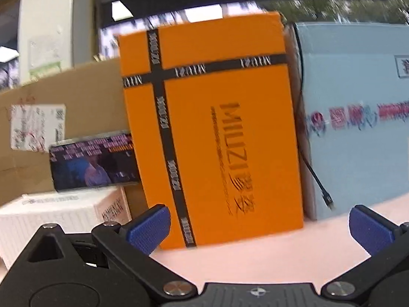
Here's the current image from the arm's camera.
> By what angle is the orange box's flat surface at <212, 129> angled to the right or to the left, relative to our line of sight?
0°
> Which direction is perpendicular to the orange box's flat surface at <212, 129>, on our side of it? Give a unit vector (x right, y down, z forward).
(-0.02, 0.21, -0.98)
